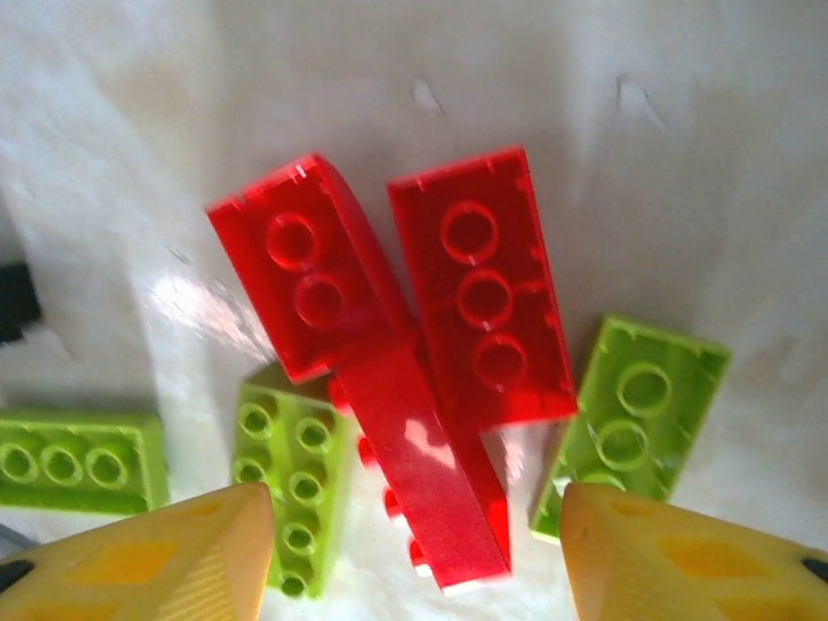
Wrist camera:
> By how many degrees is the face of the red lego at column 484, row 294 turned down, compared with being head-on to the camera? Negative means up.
7
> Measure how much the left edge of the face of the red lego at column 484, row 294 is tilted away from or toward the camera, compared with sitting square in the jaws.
Away from the camera by 8°.
